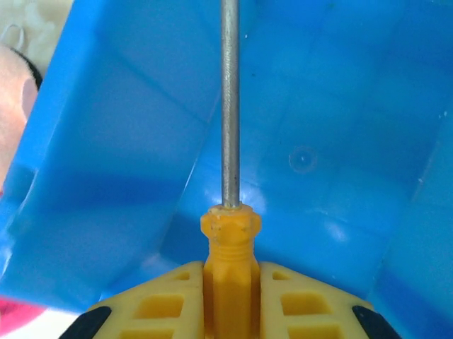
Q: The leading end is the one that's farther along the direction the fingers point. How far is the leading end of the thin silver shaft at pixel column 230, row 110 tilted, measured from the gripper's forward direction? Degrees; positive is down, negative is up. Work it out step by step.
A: Ends: upper column 229, row 0; lower column 231, row 206
Axis, lower to upper (right, down, forward): x=-0.01, y=-0.99, z=-0.10
Fingers: x=0.00, y=-0.42, z=0.91
Result: -71
